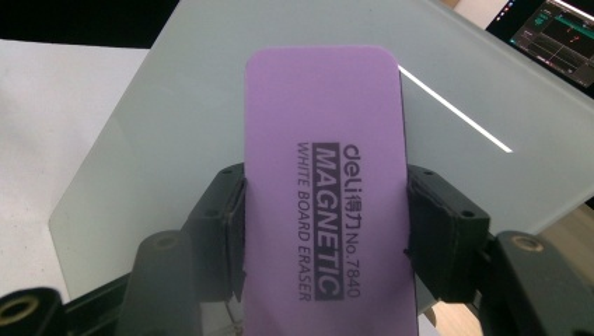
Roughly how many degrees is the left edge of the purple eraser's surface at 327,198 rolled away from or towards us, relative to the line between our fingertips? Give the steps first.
Normal (right, down, forward): [-0.06, -0.10, -0.99]
Line between the fingertips: [1.00, 0.01, 0.01]
Result: Away from us by 4 degrees
